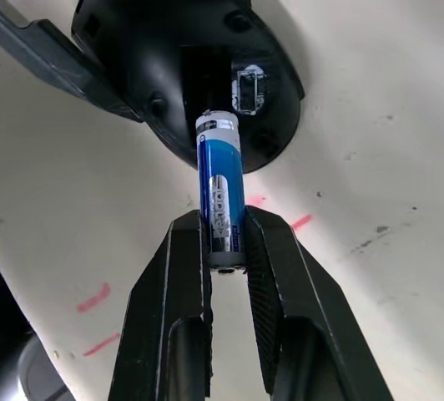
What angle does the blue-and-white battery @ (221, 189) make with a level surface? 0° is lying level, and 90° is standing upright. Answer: 25°
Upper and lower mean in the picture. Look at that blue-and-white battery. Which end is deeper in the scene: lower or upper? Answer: upper
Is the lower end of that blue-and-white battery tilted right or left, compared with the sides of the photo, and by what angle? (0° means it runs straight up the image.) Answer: 4° right
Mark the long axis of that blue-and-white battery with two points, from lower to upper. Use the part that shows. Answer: (227, 268) and (214, 110)
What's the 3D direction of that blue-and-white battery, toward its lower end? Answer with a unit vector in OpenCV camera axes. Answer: (0.07, 0.92, -0.39)
